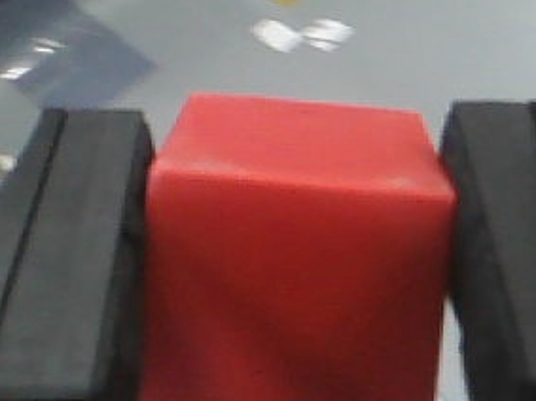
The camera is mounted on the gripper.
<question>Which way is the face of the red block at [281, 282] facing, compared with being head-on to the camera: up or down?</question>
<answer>down</answer>
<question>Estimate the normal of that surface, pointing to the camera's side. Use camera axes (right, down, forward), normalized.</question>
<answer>(-0.06, 0.52, -0.85)</answer>
